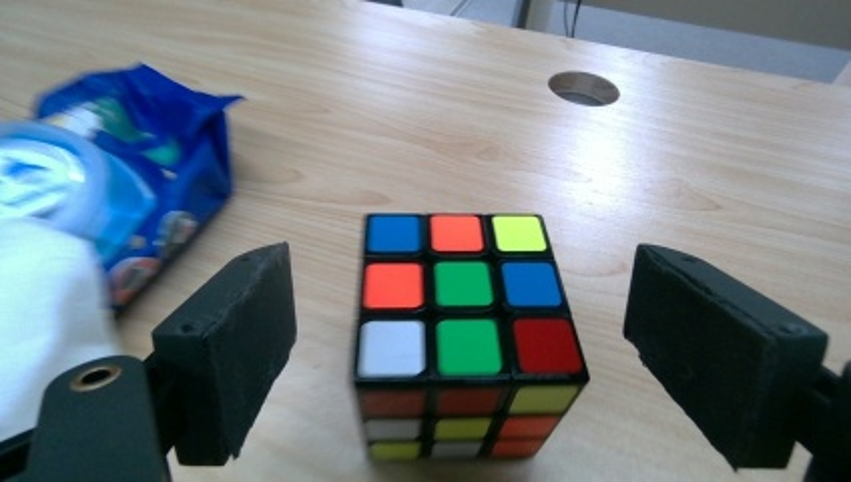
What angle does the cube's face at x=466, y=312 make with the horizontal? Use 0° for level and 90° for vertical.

3 deg

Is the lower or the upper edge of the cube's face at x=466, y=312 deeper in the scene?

the upper edge

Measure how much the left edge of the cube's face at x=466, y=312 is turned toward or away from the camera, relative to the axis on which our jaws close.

toward the camera by 1 deg

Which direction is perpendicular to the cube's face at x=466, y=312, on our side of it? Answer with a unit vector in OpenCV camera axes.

(0.03, -0.64, -0.77)

